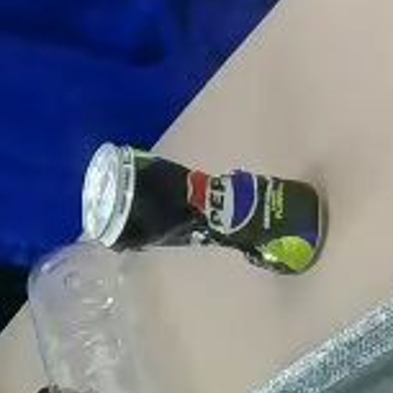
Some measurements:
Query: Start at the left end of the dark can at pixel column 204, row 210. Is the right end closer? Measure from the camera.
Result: No
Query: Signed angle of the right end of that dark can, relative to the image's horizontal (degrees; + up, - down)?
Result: -9
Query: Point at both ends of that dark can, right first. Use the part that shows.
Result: column 325, row 231 and column 82, row 193
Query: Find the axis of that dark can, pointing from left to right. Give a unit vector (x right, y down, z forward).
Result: x=0.90, y=0.14, z=0.41
